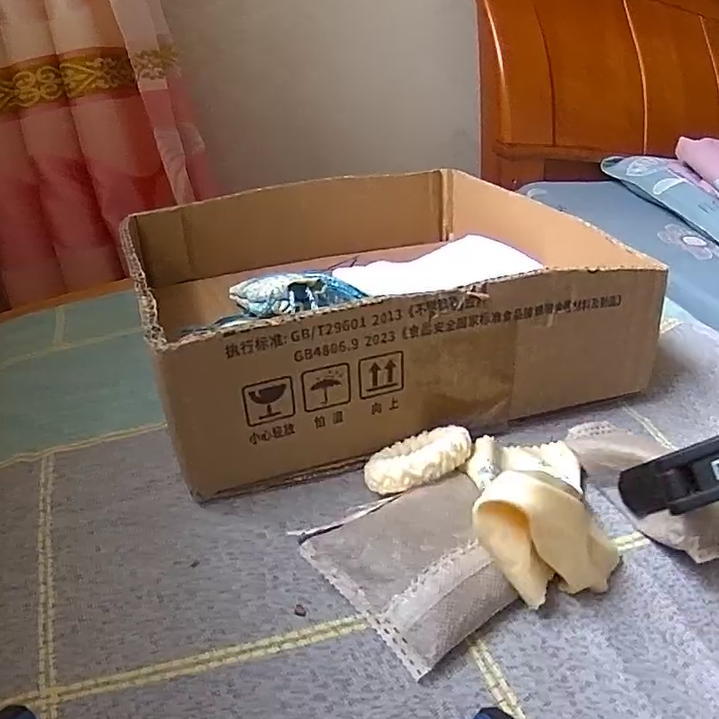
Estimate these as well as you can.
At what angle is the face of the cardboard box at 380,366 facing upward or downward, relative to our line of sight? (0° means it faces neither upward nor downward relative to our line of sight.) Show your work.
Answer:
Normal (right, down, forward): (0.38, 0.43, -0.82)
Result: 29 degrees down
